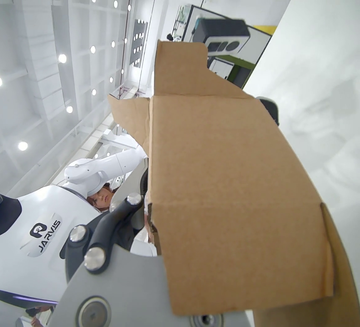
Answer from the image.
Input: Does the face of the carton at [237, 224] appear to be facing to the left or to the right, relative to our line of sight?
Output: right
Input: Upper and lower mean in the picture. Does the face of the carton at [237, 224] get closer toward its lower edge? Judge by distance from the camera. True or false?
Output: true
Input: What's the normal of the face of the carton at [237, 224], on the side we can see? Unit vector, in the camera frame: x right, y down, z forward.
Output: [0.12, -0.48, -0.87]
